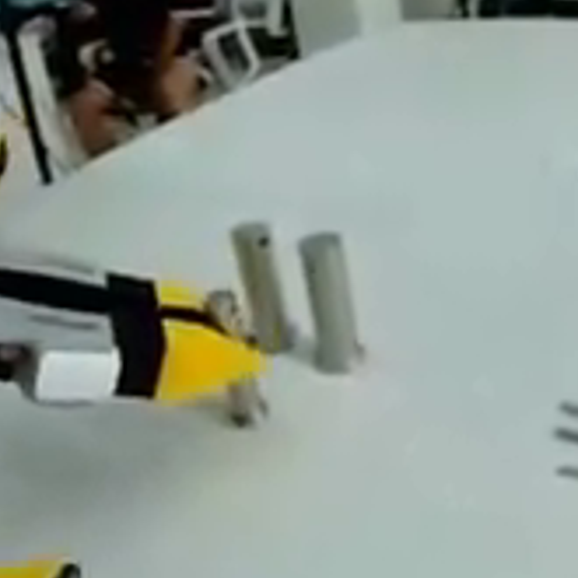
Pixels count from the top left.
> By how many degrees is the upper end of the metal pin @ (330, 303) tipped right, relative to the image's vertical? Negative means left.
-9
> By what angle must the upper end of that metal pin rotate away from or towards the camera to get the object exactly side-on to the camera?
turn it away from the camera by 30 deg
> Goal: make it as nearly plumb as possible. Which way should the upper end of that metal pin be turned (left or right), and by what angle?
turn it left by 1 deg
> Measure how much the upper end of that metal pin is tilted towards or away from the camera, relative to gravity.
0 deg
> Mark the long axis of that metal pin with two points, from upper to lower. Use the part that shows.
(319, 234) and (342, 373)
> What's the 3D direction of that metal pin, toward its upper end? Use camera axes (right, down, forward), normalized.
[-0.16, -0.87, -0.47]
